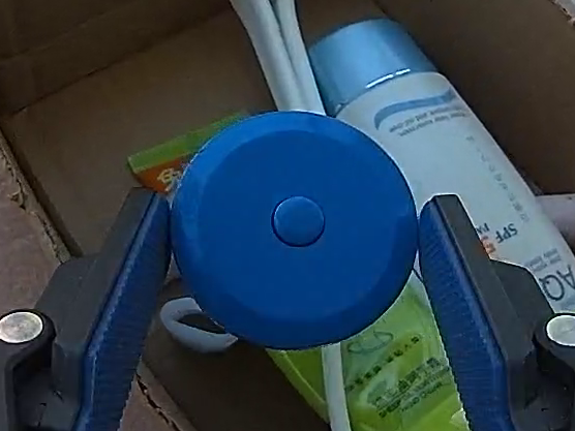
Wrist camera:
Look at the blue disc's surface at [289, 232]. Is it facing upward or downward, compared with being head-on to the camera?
Up.
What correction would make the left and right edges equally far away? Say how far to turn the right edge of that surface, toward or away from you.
Turn it 3° toward me.
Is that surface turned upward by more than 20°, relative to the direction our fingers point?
Yes.
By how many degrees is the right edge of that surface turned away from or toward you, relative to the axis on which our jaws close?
3° away.
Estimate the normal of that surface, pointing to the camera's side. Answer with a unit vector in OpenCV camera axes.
[0.06, -0.17, -0.98]
